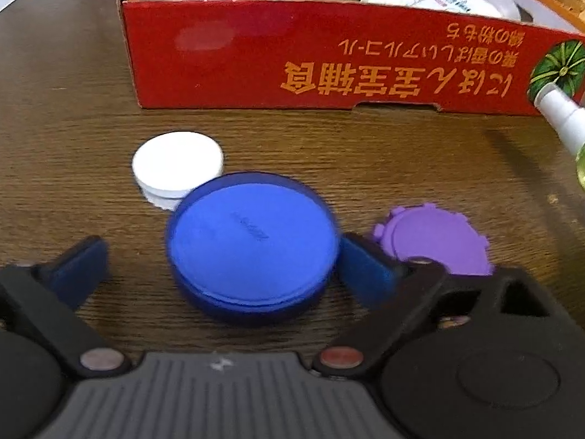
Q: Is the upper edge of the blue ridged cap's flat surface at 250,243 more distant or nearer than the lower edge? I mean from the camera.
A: More distant
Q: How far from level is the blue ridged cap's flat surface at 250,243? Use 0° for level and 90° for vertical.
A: 4 degrees
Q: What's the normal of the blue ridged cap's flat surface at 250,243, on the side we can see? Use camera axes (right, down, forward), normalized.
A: [0.05, -0.61, -0.79]
